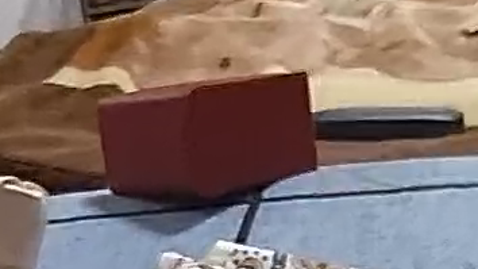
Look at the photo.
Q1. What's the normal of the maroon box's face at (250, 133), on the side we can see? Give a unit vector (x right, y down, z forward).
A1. [0.64, -0.01, -0.77]

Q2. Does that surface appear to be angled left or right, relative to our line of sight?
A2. Right.

